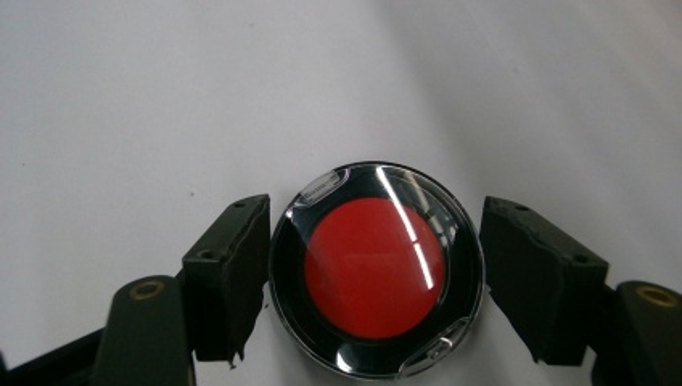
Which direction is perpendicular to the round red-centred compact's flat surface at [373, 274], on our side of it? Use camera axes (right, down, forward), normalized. (-0.07, -0.30, -0.95)
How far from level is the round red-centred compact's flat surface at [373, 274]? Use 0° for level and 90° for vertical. 2°
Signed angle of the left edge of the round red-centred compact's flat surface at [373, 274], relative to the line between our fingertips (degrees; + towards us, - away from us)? -4
